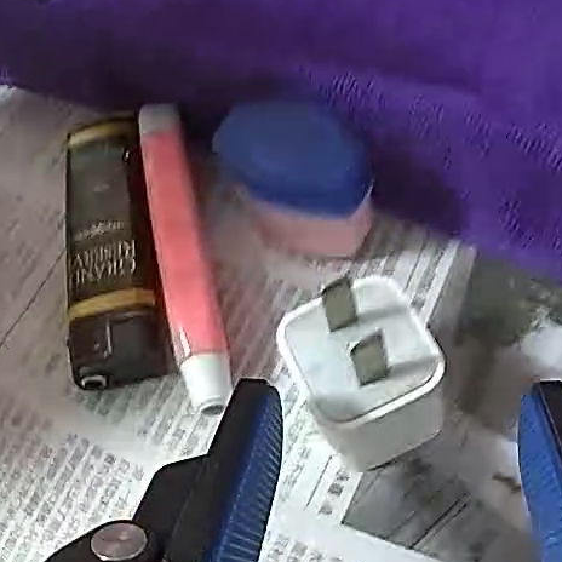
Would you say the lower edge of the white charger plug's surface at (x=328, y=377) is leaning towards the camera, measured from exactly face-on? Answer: yes
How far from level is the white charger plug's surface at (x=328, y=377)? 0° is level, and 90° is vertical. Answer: 2°
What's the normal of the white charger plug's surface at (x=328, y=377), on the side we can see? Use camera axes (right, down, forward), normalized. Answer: (-0.23, -0.47, -0.85)
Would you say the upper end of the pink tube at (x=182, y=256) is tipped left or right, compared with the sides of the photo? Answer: left
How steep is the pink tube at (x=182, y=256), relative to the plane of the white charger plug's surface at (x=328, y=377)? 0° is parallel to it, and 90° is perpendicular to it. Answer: 2°
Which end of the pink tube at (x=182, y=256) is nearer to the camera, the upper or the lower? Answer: lower
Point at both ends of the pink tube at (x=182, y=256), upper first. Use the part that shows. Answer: (x=156, y=104) and (x=214, y=407)
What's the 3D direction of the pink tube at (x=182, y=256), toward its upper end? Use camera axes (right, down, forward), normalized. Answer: (-0.23, -0.84, 0.49)
